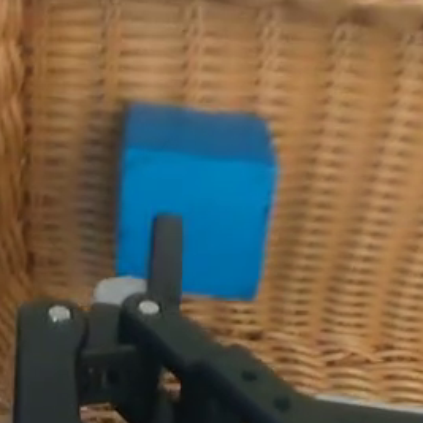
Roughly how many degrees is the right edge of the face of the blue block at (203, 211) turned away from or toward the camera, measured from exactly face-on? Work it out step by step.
Normal (right, down, forward): [0.03, 0.41, -0.91]
Result: Away by 1 degree.

